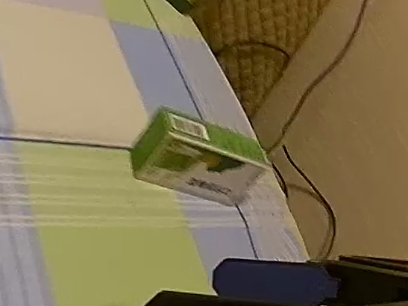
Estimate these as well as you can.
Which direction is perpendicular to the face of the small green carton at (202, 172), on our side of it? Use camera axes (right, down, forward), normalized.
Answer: x=0.28, y=0.71, z=-0.65
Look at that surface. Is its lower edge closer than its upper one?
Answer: no
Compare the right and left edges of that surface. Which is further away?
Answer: right
